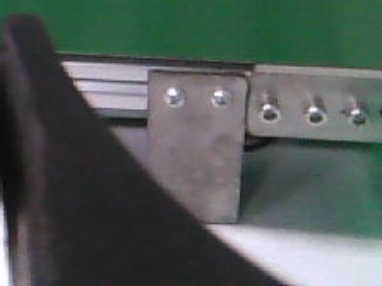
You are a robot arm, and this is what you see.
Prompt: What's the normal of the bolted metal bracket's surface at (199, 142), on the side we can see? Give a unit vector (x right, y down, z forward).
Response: x=0.03, y=0.69, z=-0.72

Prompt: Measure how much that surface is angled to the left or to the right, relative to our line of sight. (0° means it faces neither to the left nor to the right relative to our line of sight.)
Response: 3 degrees right

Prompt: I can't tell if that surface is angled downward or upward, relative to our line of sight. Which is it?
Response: down

